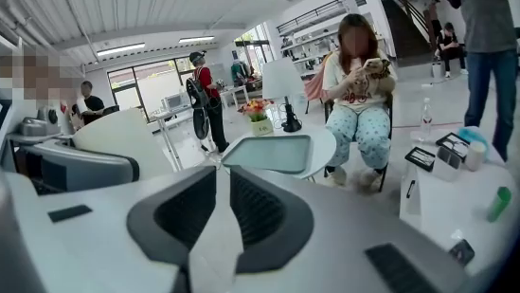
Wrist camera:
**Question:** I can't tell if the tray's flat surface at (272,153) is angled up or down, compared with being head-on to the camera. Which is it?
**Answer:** up

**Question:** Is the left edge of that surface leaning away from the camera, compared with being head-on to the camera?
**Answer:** yes

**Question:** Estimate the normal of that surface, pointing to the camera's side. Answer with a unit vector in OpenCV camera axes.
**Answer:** (-0.21, -0.86, -0.47)

